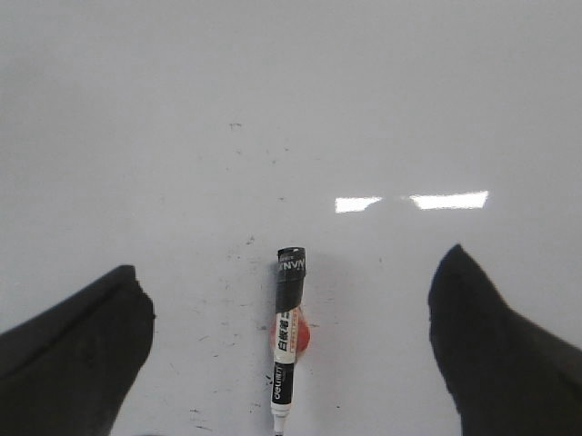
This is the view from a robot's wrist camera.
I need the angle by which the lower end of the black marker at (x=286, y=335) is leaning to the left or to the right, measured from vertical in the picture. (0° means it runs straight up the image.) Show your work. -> Ends: lower (x=277, y=435); upper (x=293, y=247)
Result: 5 degrees left
